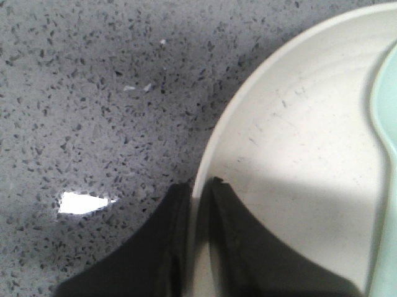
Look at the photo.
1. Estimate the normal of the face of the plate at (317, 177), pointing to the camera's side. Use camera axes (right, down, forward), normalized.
[0.10, 0.09, -0.99]
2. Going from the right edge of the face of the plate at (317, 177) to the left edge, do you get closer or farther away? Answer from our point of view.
Closer
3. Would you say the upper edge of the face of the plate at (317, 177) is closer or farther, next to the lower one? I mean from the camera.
Closer
